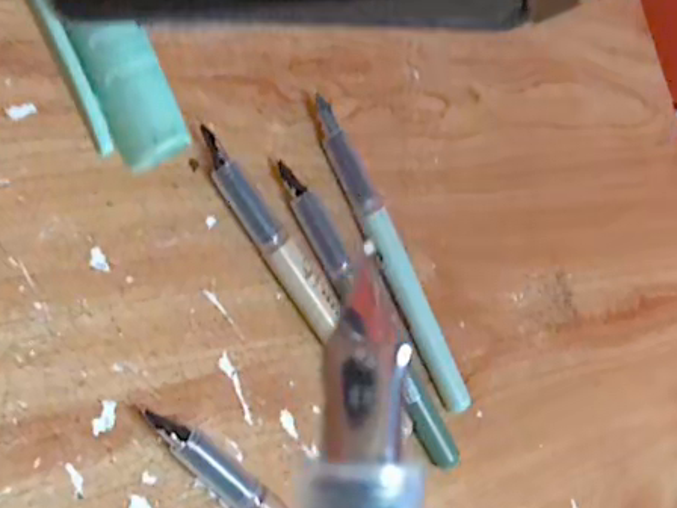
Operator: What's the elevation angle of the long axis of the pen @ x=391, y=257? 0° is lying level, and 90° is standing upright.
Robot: 2°
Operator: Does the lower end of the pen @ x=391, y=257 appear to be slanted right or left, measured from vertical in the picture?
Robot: right
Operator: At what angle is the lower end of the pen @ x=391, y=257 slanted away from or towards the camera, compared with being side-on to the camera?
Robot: towards by 1°
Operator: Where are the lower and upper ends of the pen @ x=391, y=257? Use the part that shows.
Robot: x=464, y=411 and x=314, y=95
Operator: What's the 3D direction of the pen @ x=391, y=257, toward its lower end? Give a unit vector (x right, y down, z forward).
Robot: [0.47, 0.88, -0.04]
